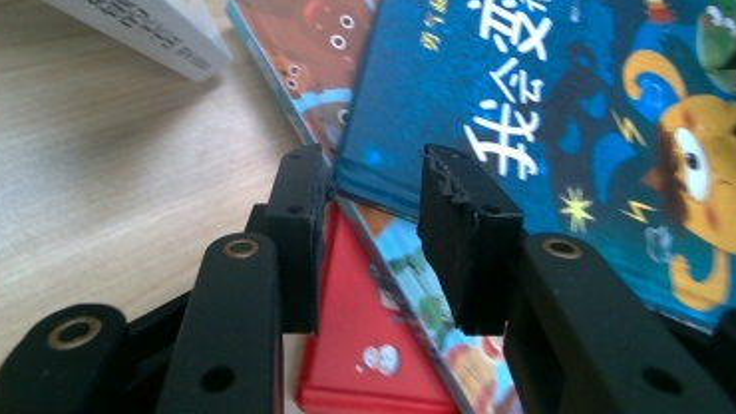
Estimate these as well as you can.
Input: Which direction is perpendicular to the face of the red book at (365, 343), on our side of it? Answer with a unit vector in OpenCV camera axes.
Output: [0.41, -0.14, -0.90]
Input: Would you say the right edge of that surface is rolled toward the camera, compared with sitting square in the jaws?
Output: Nope
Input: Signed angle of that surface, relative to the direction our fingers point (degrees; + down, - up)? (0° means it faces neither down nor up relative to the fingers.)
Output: -31
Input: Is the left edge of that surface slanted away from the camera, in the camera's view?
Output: Nope
